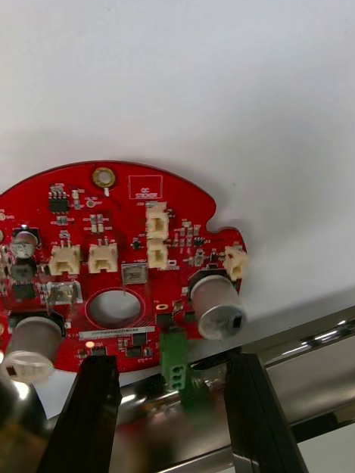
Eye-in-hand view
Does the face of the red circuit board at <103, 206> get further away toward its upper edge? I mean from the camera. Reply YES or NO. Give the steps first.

Normal (right, down, forward): x=0.15, y=0.51, z=-0.84
Result: NO

